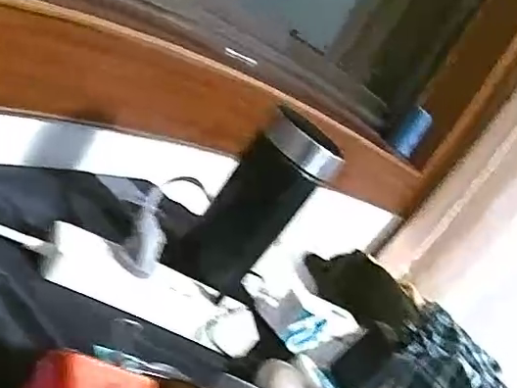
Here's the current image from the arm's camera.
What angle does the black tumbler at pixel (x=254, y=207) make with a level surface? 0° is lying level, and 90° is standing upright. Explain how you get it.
Ends: upper (x=315, y=127); lower (x=190, y=286)
Axis, lower to upper (right, down, forward): (0.60, -0.75, -0.27)
Up: (0.59, -0.76, -0.28)
Result: 89°.
